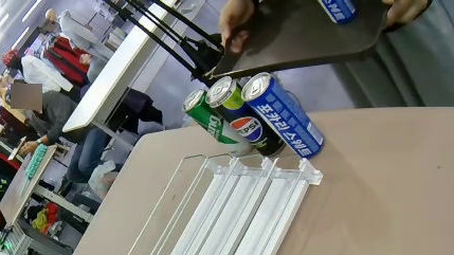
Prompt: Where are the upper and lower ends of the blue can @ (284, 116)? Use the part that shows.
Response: (250, 79) and (316, 154)

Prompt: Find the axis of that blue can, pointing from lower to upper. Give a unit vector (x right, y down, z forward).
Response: (-0.67, -0.64, -0.38)

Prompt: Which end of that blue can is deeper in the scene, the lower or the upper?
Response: lower

